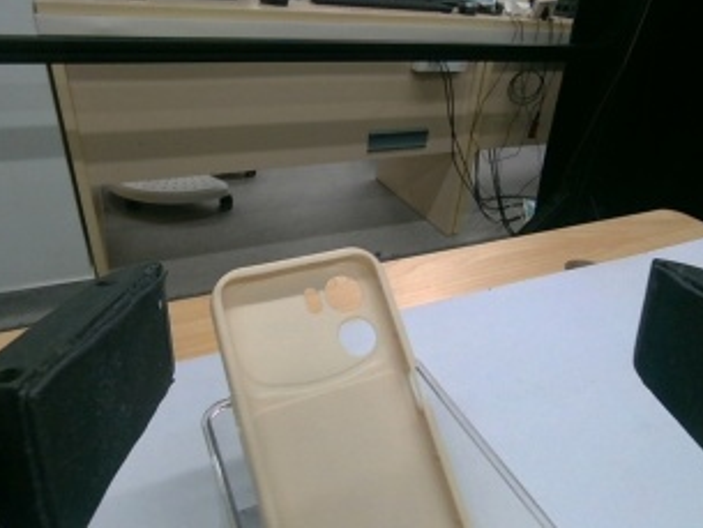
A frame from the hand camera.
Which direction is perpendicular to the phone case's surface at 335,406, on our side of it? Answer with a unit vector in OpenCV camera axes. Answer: (0.28, -0.36, -0.89)
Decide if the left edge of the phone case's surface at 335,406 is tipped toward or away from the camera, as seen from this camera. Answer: toward
